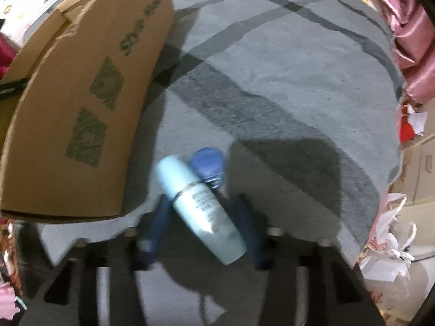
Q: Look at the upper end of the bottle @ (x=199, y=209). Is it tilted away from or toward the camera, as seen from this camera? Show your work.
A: Ends: upper (x=163, y=158); lower (x=237, y=258)
Axis, lower to upper (right, down, forward): x=-0.61, y=-0.74, z=0.27
Result: Away.
